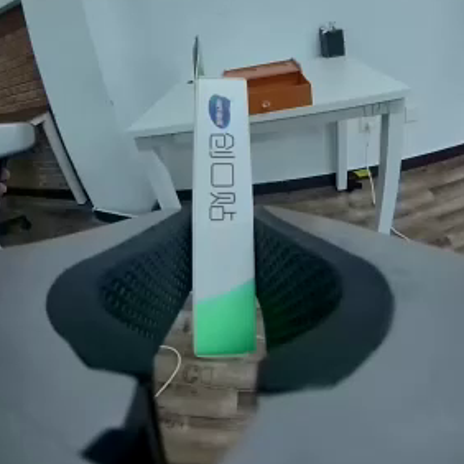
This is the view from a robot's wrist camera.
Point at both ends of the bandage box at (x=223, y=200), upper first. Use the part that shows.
(x=219, y=61) and (x=227, y=358)
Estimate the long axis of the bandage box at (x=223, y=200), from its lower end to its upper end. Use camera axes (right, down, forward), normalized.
(-0.03, -0.98, -0.19)
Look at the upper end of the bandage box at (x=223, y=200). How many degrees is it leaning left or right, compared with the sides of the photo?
left by 2°
